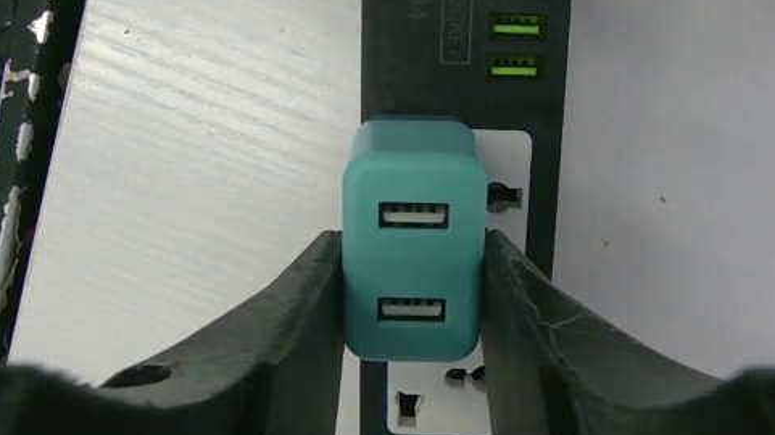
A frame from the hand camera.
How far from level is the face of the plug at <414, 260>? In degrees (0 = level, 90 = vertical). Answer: 3°
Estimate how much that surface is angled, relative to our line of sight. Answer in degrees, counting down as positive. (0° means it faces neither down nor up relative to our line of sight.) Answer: 19
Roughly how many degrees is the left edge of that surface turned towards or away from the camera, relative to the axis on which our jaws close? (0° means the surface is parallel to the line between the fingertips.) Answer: 2° towards the camera
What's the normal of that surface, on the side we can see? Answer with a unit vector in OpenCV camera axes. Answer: [-0.01, 0.27, -0.96]
